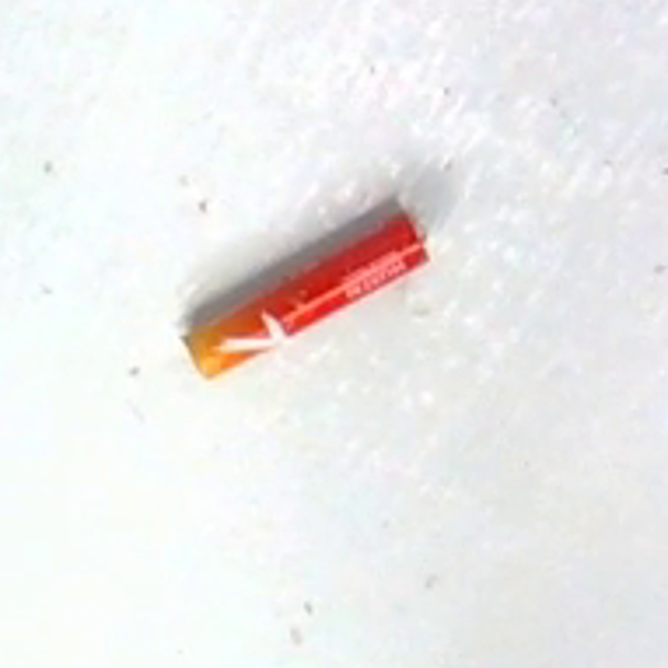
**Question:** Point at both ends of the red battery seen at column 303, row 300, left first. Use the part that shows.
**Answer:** column 193, row 361 and column 421, row 235

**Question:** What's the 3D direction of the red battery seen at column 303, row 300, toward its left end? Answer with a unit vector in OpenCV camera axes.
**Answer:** x=-0.89, y=0.46, z=0.04

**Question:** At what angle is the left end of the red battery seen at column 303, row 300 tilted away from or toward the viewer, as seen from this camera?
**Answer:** 3° away from the viewer

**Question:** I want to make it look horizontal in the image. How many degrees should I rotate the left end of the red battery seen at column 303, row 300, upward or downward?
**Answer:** Turn it 29° upward

